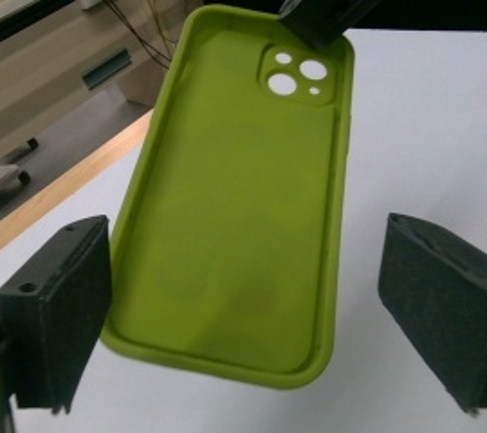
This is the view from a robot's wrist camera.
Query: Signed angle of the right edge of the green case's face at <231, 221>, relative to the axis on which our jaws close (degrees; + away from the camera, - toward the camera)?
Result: 2
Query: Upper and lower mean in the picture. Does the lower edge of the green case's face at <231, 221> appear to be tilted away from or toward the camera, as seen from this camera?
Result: toward the camera
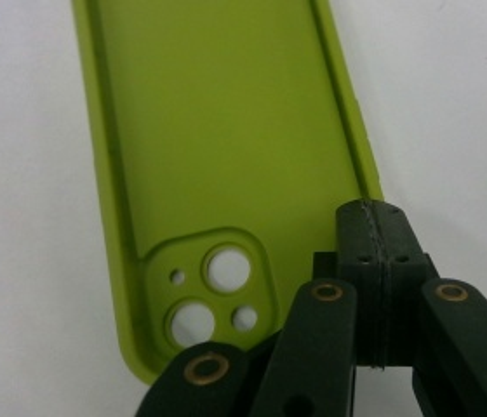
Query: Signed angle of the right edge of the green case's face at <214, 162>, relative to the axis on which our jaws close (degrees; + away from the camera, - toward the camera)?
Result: 4
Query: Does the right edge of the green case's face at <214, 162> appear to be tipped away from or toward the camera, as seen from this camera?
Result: toward the camera
